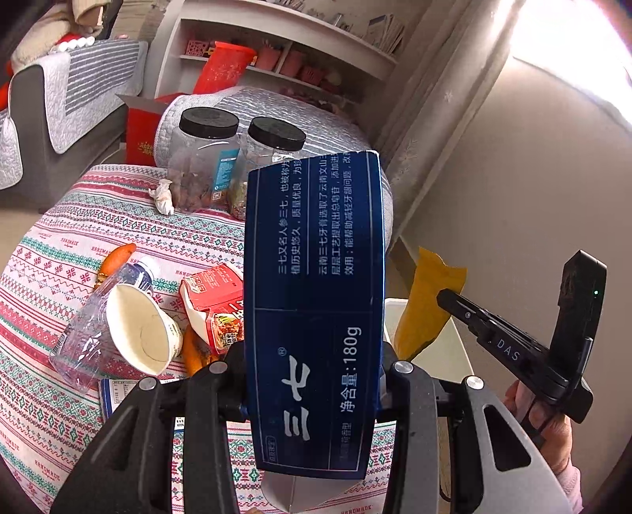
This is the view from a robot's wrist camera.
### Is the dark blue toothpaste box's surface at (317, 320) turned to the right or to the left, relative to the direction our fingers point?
Left

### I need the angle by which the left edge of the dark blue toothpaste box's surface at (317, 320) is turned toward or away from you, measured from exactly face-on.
10° away

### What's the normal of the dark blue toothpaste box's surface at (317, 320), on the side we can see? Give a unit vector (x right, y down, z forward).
(-0.18, -0.10, -0.98)

